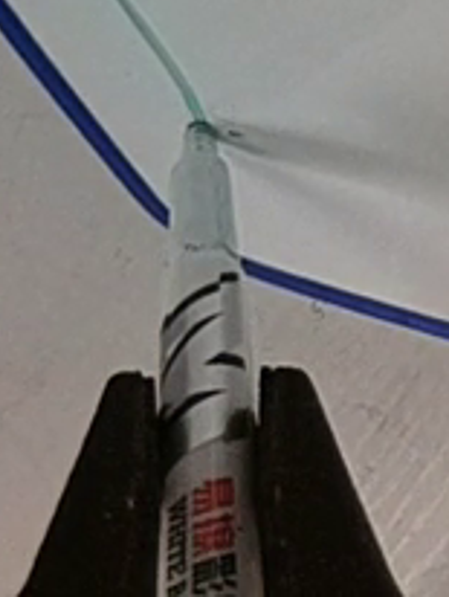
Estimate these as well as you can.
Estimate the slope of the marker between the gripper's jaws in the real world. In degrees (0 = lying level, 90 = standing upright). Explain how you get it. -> Ends: lower (211,596); upper (201,120)
Axis, upper to lower (right, down, forward): [0.03, 0.64, -0.77]
Up: [-0.49, -0.14, -0.86]
Result: 34 degrees.
